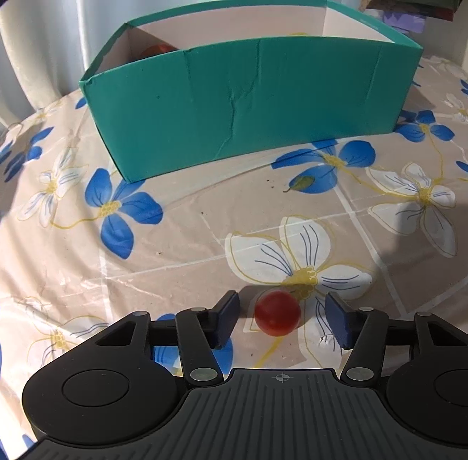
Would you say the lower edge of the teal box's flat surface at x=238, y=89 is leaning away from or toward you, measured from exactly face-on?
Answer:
Away from me.
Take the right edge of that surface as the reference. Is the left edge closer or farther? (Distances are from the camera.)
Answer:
Closer.
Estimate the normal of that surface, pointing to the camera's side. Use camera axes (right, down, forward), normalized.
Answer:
[0.23, 0.83, -0.51]
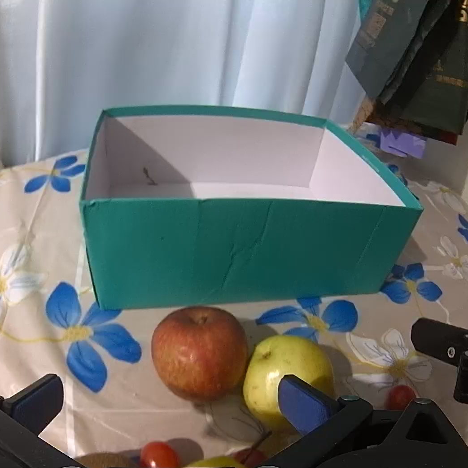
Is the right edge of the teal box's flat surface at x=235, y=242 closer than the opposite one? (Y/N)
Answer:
N
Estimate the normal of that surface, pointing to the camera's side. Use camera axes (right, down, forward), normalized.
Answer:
[0.23, 0.63, -0.74]
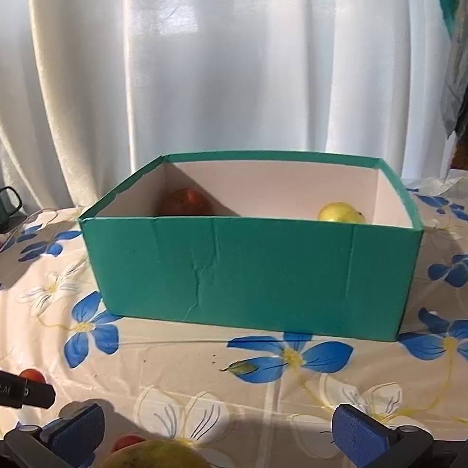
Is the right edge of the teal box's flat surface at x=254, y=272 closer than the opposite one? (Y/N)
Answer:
Y
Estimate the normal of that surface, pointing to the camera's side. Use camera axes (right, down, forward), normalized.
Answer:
[-0.20, 0.46, -0.86]
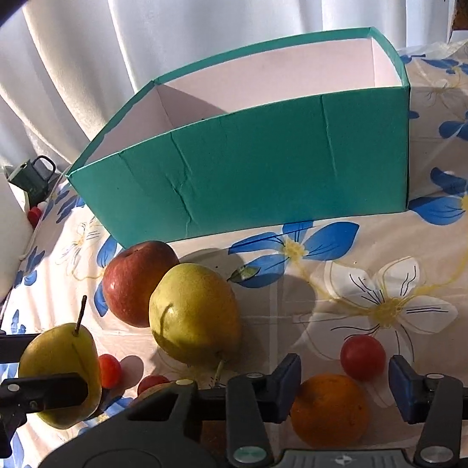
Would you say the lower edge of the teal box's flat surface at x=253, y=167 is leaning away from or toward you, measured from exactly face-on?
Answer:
Away from me.
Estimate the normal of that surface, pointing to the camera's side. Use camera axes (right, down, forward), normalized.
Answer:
[-0.15, 0.75, -0.64]
